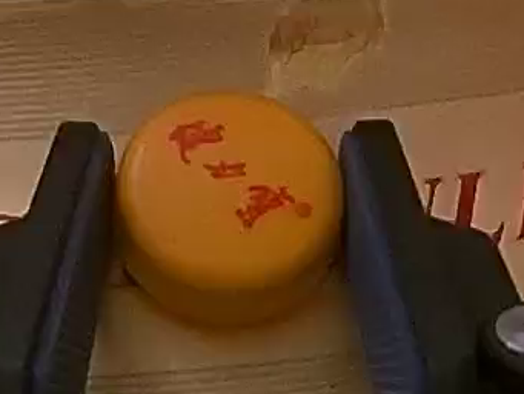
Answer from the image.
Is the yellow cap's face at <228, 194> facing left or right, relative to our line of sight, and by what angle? 1° right.
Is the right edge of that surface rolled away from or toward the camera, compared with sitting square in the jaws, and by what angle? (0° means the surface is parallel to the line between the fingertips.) 0°.
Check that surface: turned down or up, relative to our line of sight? Up.
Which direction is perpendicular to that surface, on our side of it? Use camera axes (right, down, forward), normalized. (0.05, -0.31, -0.95)
